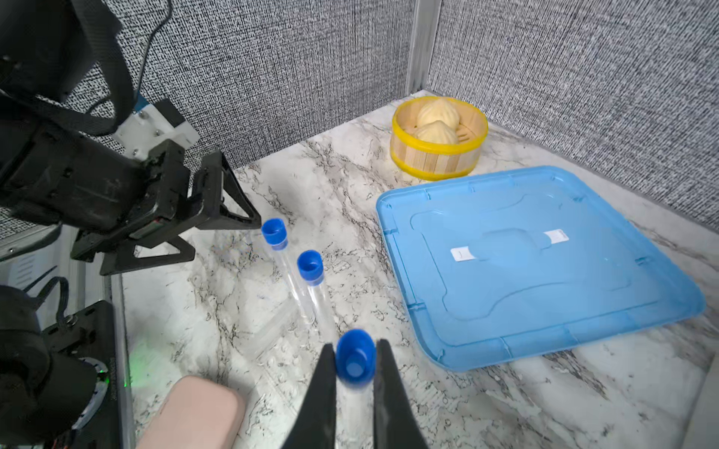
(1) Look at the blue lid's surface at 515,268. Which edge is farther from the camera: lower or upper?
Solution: the upper edge
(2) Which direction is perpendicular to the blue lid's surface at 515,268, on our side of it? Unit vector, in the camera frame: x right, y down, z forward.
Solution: [-0.01, -0.64, -0.76]
